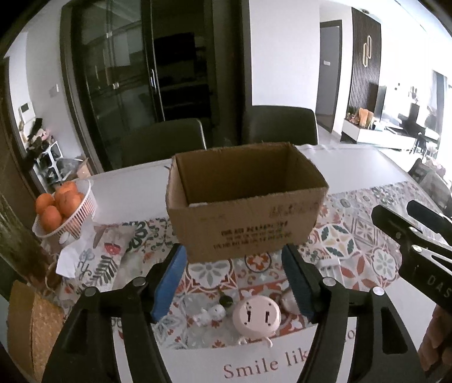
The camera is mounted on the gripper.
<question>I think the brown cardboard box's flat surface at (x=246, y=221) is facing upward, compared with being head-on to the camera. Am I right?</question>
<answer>no</answer>
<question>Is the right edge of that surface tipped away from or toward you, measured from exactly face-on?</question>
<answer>away</answer>
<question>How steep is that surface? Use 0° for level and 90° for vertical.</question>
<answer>89 degrees</answer>
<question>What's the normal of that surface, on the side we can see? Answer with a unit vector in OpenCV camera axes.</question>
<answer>x=0.13, y=0.65, z=-0.75</answer>
